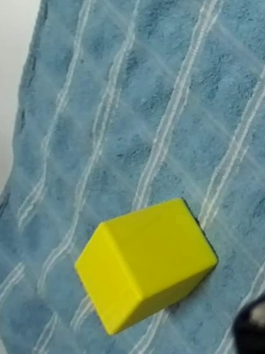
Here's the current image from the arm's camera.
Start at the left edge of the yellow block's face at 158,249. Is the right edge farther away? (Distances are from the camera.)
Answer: yes
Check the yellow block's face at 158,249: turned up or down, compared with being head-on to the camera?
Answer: up
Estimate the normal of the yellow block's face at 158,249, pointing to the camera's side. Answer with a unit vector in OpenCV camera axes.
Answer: [0.29, -0.53, -0.80]
